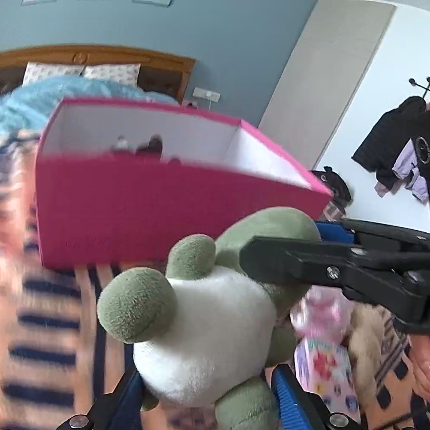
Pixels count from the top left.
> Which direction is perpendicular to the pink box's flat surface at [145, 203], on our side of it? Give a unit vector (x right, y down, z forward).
(0.37, 0.59, -0.72)
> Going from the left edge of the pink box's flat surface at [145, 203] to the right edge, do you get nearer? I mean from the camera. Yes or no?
No.
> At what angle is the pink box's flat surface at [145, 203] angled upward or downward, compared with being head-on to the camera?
Down by 34°.
